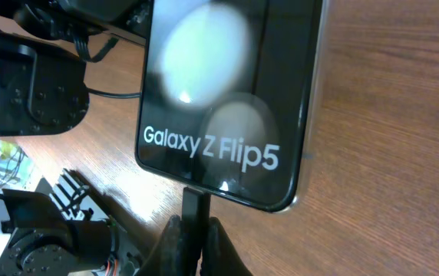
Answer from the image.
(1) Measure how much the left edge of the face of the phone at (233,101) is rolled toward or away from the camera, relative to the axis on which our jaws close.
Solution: 40 deg away from the camera
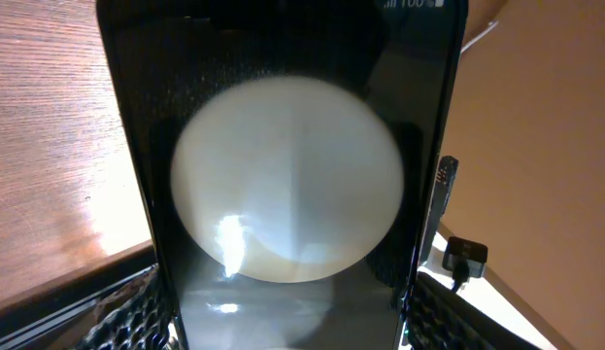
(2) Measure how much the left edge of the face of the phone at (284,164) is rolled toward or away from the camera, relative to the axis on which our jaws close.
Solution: 2 deg toward the camera
